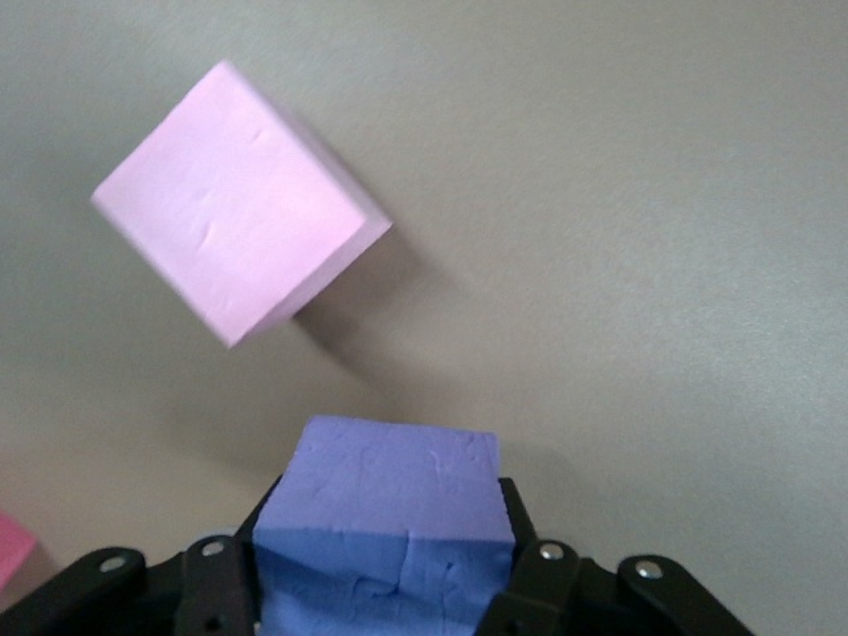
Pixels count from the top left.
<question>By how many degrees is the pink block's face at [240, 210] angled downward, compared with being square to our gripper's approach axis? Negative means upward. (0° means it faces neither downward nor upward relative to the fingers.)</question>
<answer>3</answer>
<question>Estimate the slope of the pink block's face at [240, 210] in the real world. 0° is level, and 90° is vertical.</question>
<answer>1°.</answer>
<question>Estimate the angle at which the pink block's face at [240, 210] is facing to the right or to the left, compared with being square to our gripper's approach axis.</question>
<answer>Left by 3°.</answer>
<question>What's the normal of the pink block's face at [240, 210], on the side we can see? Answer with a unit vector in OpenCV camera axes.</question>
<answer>x=-0.07, y=0.14, z=-0.99</answer>
